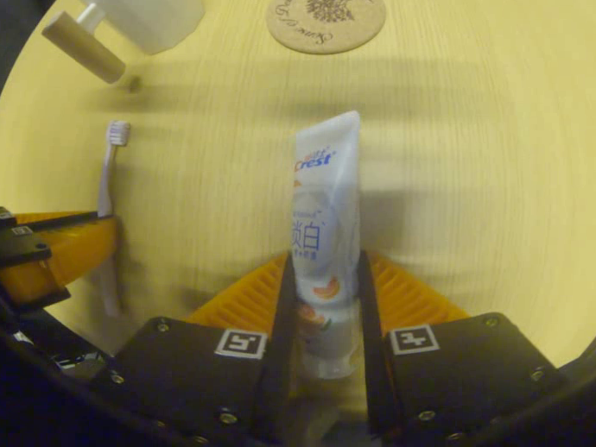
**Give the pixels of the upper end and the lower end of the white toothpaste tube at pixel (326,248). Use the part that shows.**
(323,111) and (329,380)

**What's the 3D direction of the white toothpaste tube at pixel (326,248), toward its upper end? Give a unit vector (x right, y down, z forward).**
[-0.01, -1.00, -0.08]

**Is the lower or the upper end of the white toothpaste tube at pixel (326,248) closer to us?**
Upper.

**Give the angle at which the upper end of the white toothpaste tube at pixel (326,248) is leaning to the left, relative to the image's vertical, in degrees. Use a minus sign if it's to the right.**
1

